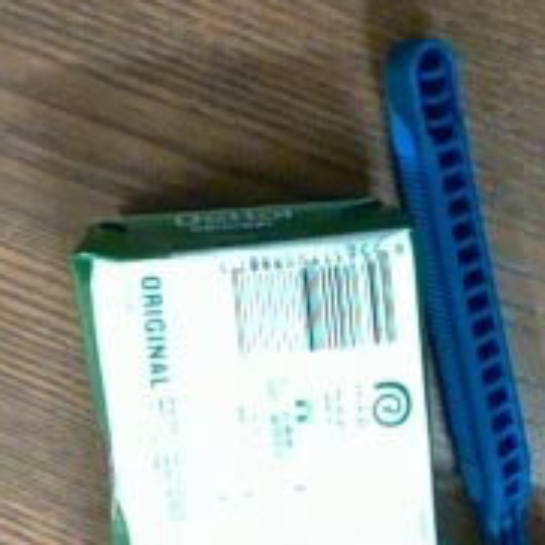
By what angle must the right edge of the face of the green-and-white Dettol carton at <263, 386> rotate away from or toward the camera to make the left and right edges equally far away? turn it 7 deg toward the camera
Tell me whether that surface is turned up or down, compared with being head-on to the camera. down
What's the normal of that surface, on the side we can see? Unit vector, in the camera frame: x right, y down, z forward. [0.13, 0.26, -0.96]
